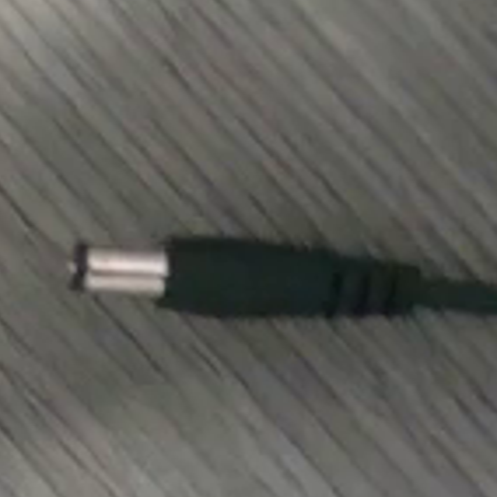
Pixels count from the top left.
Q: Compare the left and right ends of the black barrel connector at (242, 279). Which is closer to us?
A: left
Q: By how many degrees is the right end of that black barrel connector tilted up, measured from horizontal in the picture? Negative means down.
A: -4
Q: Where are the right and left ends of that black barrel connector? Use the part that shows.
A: (424, 291) and (73, 269)
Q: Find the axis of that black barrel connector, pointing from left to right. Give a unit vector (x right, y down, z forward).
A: [0.98, 0.10, 0.16]
